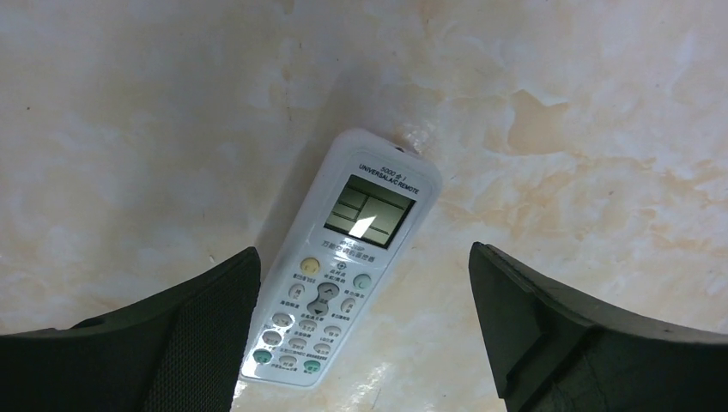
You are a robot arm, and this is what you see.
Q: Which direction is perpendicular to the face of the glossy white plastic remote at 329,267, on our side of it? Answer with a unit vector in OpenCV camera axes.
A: x=0.22, y=0.44, z=-0.87
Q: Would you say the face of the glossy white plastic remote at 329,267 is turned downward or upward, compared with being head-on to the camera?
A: Downward
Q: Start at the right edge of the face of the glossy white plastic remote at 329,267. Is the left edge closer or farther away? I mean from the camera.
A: Closer
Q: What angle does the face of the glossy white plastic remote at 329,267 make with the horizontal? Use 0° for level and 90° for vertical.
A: 1 deg
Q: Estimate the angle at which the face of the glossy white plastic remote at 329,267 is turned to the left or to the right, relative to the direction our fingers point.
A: To the right by 15 deg
